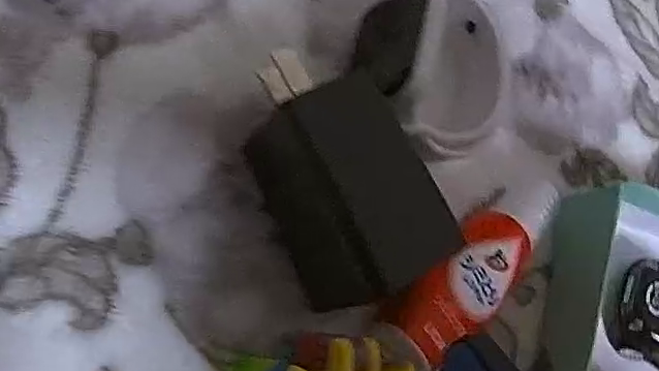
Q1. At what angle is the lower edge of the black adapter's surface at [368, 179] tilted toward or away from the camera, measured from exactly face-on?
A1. toward by 19°

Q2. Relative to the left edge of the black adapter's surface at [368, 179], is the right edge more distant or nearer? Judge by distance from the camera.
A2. more distant

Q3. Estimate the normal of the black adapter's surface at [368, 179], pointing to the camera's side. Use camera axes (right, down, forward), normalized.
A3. x=0.38, y=-0.29, z=-0.88

